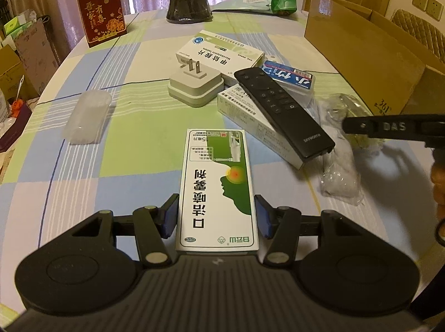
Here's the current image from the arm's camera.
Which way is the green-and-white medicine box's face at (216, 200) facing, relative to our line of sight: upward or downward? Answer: Upward.
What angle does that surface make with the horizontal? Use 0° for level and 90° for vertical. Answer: 4 degrees.
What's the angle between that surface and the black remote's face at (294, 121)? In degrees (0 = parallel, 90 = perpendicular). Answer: 6 degrees.
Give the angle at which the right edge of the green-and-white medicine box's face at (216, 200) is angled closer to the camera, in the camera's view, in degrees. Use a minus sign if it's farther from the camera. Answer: -1
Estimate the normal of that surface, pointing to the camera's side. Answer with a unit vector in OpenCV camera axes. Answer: x=0.04, y=-0.59, z=-0.81
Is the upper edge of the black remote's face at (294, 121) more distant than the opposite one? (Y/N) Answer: Y
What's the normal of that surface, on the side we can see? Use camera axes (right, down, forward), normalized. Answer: x=-0.06, y=-0.57, z=-0.82
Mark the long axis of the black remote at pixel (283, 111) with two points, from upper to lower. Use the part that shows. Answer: (240, 67) and (323, 158)
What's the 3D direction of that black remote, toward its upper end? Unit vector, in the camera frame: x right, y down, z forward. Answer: x=-0.37, y=-0.75, z=0.55
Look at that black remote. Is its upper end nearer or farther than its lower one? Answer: Farther.
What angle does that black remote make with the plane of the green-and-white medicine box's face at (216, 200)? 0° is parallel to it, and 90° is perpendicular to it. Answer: 1 degree.
